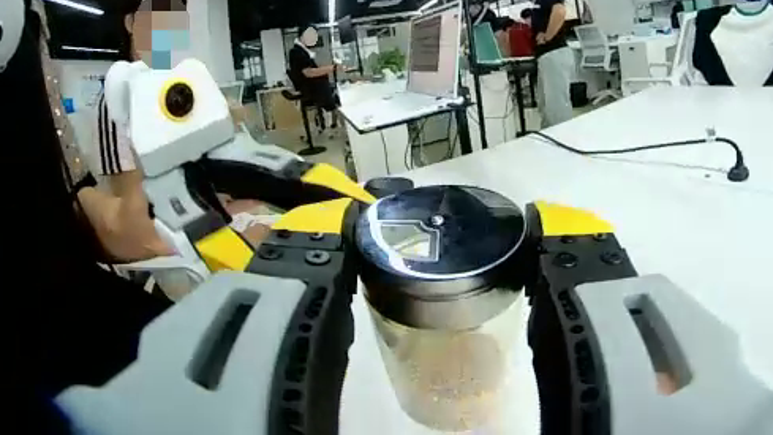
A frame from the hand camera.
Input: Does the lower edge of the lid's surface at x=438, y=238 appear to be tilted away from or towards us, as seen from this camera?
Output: towards us
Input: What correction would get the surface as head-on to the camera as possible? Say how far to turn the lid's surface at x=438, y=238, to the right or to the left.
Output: turn it 2 degrees to the right
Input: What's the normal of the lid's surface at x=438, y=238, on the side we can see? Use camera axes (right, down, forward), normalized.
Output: (-0.09, -0.78, -0.62)
